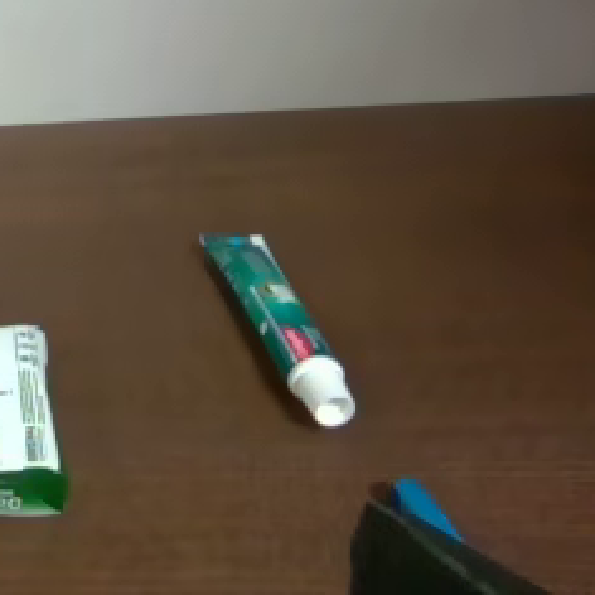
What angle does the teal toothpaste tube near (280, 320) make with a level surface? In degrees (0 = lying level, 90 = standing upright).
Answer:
2 degrees
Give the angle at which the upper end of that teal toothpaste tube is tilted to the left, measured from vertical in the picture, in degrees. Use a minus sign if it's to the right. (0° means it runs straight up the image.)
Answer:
32
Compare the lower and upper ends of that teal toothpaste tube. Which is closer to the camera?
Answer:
Lower
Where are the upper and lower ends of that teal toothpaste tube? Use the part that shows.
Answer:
(221, 225) and (344, 423)
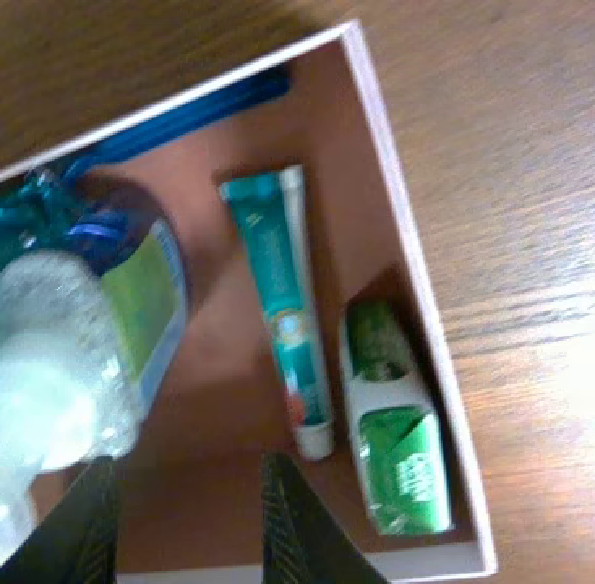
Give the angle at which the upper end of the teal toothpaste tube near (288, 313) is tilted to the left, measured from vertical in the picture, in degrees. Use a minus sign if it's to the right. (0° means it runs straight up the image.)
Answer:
12
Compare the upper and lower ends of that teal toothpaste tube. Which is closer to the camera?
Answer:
Upper
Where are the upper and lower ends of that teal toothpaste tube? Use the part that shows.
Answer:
(257, 173) and (320, 459)
